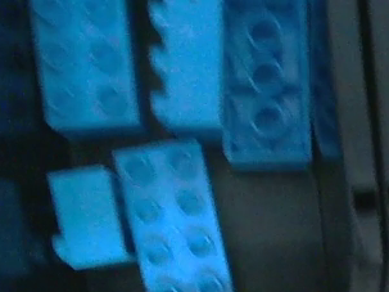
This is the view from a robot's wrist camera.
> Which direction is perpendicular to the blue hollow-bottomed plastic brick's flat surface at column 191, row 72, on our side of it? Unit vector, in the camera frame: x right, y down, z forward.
x=-0.19, y=-0.26, z=-0.95
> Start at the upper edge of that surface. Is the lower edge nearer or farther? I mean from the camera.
nearer
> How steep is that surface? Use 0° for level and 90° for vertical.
3°
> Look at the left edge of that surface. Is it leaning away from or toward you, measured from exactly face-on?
away
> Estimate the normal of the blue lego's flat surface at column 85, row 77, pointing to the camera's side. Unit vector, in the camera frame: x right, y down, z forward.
x=-0.12, y=-0.29, z=-0.95
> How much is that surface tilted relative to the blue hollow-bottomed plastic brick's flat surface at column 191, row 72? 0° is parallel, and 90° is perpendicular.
4°
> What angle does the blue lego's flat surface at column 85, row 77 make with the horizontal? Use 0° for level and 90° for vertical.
5°
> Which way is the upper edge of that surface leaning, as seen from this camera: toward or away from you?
away
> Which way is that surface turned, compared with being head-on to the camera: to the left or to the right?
left
